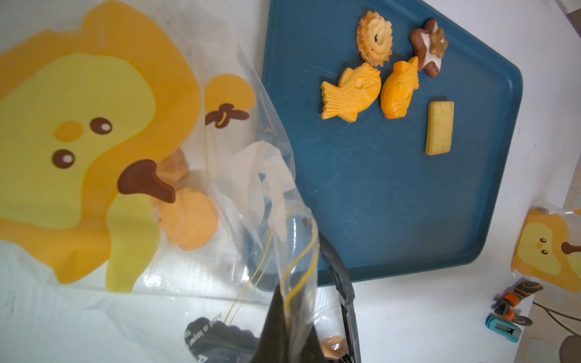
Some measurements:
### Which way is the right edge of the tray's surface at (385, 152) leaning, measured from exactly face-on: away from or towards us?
Away

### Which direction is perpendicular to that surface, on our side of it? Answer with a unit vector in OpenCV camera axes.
x=0.39, y=0.17, z=-0.90

